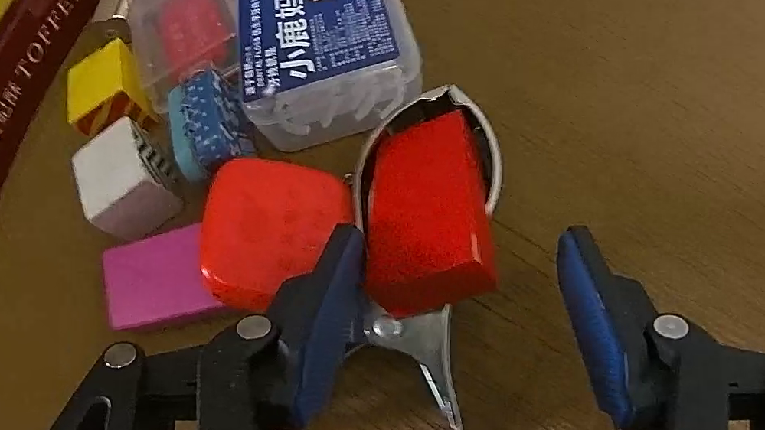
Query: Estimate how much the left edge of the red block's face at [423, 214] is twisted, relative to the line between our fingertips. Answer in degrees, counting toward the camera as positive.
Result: -19
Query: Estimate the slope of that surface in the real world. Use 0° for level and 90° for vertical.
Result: 25°
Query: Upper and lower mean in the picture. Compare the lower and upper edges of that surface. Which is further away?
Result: upper
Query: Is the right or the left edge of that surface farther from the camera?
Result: left
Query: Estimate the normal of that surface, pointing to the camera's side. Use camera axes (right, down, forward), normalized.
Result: x=-0.45, y=-0.51, z=-0.73
